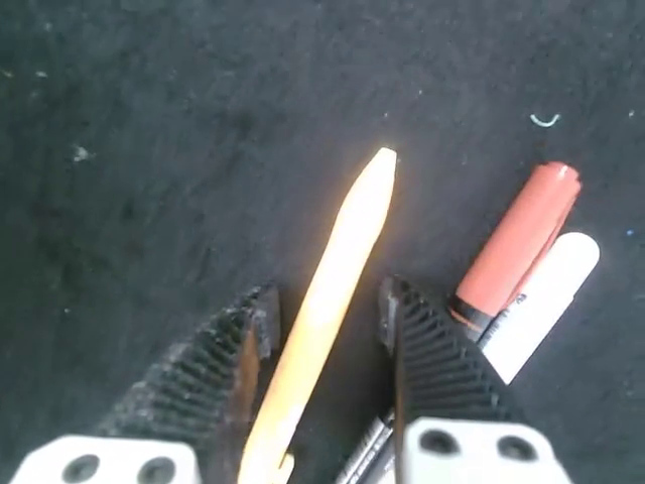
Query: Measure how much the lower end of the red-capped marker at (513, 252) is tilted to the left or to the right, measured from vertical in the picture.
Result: left by 34°
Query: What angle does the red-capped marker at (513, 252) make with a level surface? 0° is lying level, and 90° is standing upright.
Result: 1°
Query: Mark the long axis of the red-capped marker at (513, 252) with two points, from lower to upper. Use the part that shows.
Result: (459, 330) and (571, 167)
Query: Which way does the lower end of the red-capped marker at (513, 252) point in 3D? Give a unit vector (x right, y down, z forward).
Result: x=-0.51, y=0.84, z=0.15
